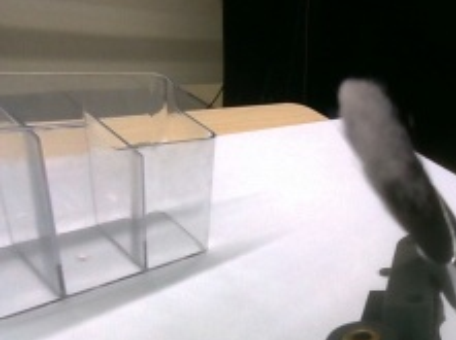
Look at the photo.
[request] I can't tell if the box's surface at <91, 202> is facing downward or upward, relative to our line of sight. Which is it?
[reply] down
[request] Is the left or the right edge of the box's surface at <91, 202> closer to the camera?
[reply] left
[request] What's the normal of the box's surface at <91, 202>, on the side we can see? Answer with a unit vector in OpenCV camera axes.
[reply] x=0.54, y=0.45, z=-0.71
